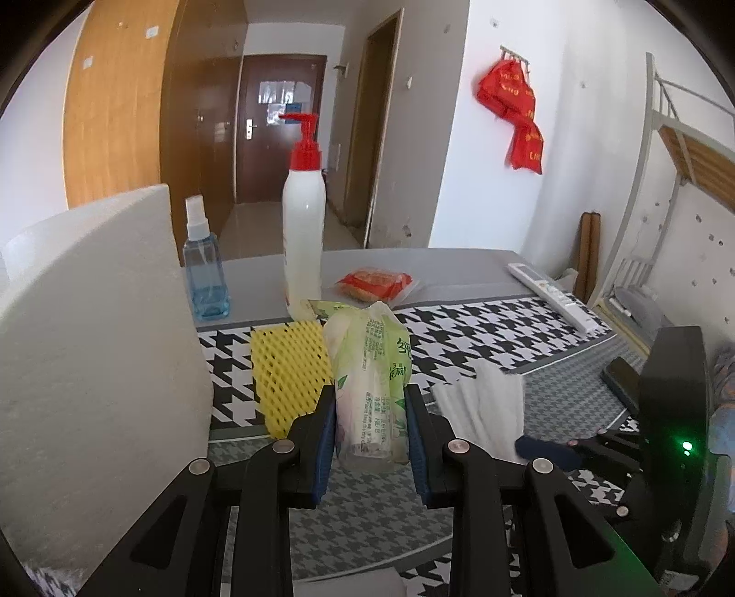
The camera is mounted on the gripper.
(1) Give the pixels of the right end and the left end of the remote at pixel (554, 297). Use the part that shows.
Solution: (597, 334) and (508, 262)
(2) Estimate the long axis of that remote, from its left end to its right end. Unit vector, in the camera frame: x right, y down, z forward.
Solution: (0.35, 0.53, -0.77)
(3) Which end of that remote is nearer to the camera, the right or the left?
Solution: Right
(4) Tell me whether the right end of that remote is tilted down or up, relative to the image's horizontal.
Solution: Down
